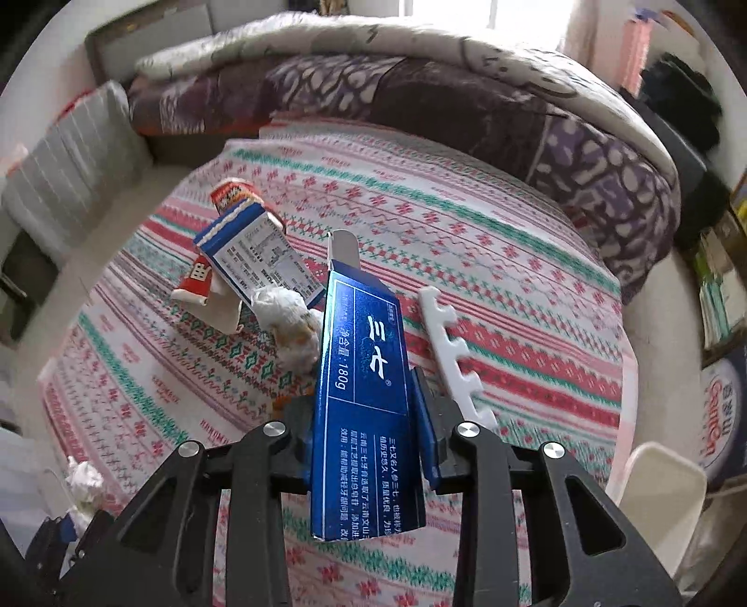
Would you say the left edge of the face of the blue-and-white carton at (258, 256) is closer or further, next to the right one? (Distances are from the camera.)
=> closer
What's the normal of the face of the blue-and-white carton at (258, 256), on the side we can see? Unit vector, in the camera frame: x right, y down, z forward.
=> x=0.61, y=0.05, z=-0.79
